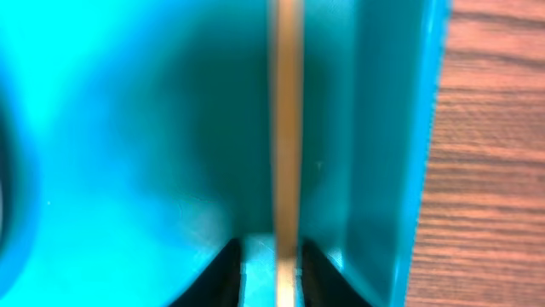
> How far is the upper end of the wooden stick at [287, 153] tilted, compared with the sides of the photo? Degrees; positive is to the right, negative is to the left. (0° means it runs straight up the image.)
0
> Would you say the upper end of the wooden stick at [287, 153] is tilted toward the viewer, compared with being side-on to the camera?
Yes
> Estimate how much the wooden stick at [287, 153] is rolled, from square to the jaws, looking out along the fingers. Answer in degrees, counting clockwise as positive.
-1
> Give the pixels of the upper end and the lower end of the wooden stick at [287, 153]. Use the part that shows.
[288, 0] and [286, 306]
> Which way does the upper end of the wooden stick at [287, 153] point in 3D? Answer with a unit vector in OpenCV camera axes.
(-0.01, -0.95, -0.30)
